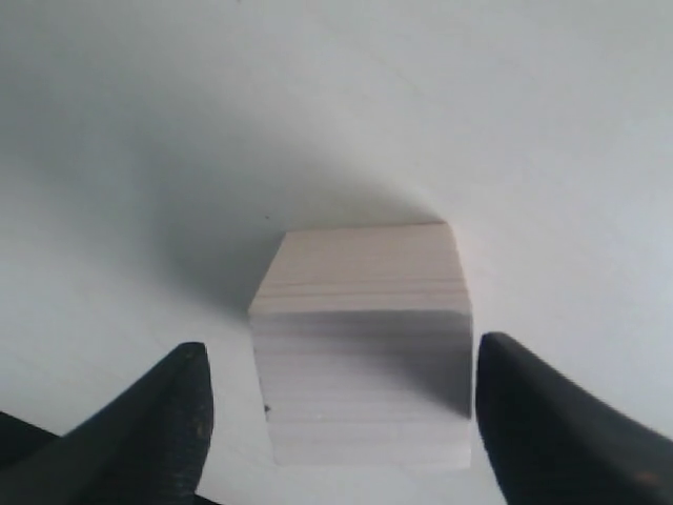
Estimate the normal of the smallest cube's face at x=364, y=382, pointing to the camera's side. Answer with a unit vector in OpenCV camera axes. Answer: (-0.09, 0.40, -0.91)
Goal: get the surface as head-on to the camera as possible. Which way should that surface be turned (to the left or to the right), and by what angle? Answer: turn it right by 4 degrees
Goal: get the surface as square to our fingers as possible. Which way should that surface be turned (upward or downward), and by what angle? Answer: turn it up by 1 degree
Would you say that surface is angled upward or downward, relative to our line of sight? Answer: down
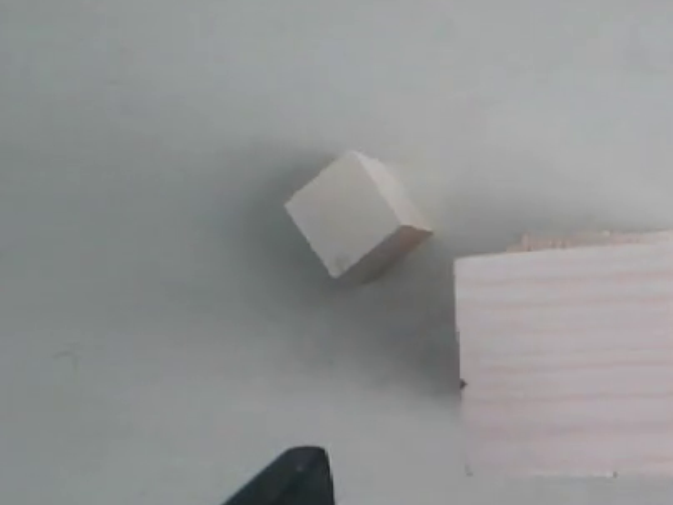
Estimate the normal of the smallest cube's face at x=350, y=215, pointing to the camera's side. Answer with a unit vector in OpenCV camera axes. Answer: (-0.42, -0.07, -0.91)
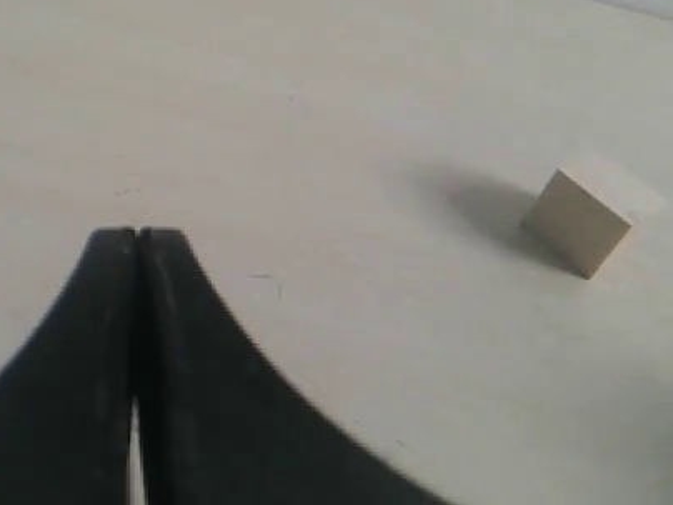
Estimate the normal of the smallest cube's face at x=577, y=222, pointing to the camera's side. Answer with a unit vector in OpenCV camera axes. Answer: (-0.65, 0.30, -0.70)
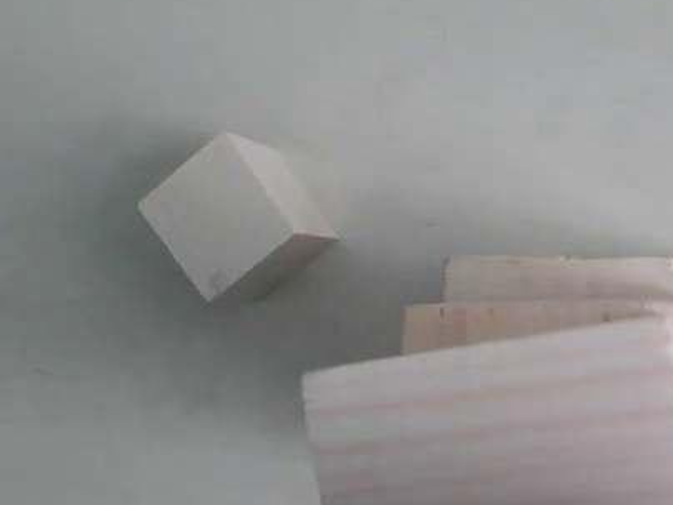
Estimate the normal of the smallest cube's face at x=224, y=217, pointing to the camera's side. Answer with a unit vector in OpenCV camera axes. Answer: (-0.35, -0.06, -0.94)
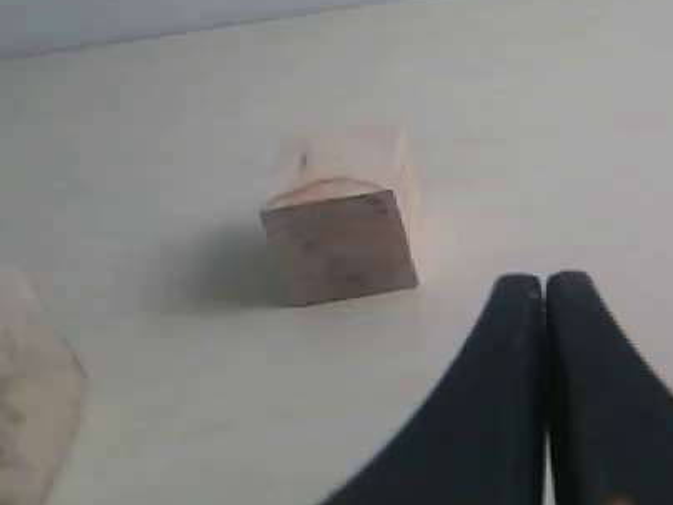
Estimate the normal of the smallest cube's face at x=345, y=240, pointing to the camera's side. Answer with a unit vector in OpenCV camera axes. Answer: (-0.14, 0.68, -0.72)
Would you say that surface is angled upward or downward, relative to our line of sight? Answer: down
